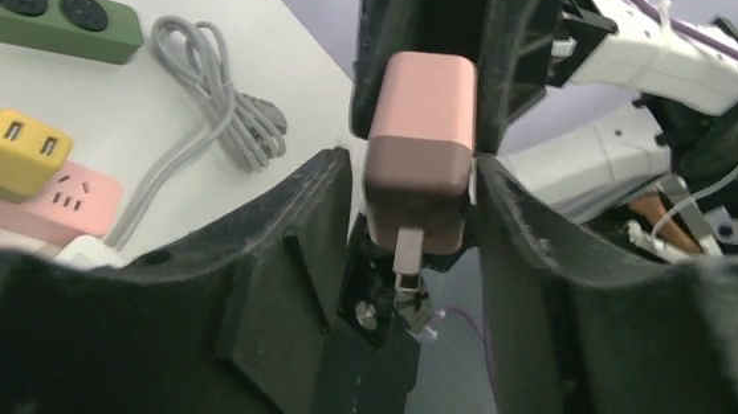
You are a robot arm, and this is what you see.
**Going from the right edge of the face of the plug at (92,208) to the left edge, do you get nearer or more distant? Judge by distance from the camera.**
nearer

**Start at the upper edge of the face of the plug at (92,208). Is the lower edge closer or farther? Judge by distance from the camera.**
closer

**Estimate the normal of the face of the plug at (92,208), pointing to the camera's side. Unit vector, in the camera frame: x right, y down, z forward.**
x=0.74, y=-0.42, z=-0.53

